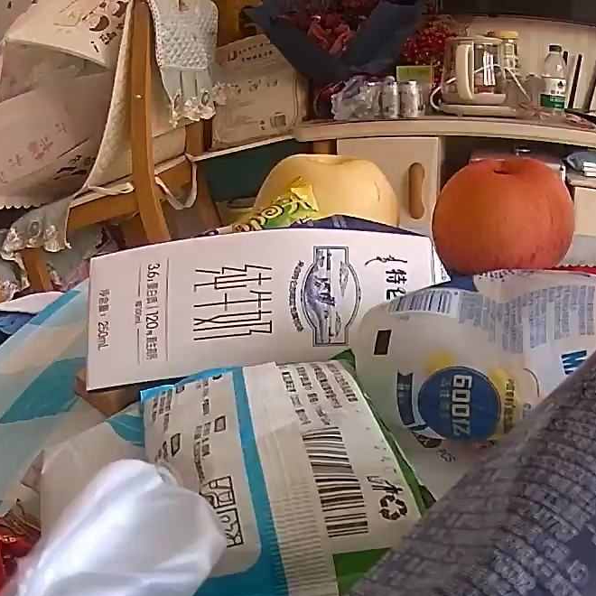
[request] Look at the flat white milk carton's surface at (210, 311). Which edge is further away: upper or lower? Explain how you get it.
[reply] Normal (right, down, forward): [-0.07, -0.18, -0.98]
Result: the upper edge
